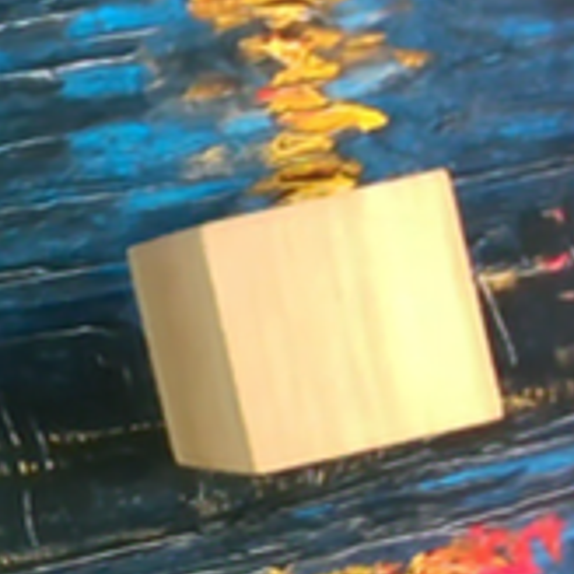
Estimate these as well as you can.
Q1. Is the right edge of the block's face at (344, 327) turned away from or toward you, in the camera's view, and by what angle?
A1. 23 deg away

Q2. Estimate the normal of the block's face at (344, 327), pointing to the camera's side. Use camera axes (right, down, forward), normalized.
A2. x=0.36, y=-0.06, z=-0.93

